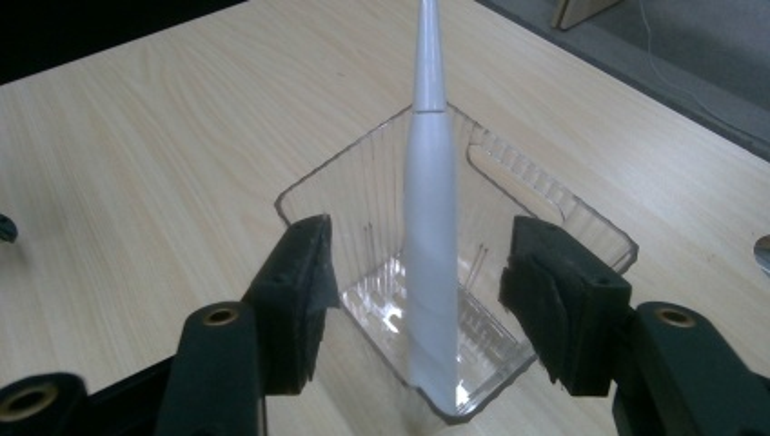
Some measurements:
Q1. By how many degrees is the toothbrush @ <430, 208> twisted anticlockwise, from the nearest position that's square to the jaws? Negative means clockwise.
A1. 2

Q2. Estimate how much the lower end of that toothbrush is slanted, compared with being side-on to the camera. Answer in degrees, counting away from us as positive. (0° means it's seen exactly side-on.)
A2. 5

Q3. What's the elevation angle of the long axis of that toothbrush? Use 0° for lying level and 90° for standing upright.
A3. 39 degrees.

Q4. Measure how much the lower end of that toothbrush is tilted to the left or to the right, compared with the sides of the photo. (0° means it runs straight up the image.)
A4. Right by 1 degree.

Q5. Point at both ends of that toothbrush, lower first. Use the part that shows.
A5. <433, 412> and <426, 0>

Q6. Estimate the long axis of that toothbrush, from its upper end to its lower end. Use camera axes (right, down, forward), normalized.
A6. [0.03, 1.00, 0.09]

